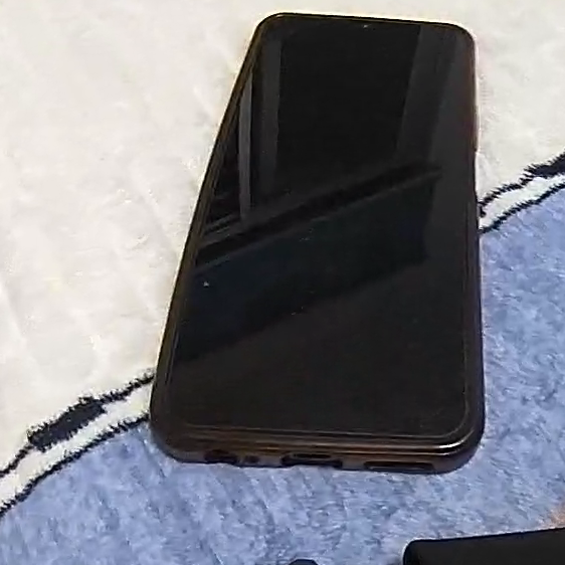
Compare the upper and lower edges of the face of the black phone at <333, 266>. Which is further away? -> The upper edge.
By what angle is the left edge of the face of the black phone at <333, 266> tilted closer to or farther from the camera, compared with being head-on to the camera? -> 0 degrees.
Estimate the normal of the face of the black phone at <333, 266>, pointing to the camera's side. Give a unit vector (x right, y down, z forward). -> [-0.05, -0.59, -0.81]
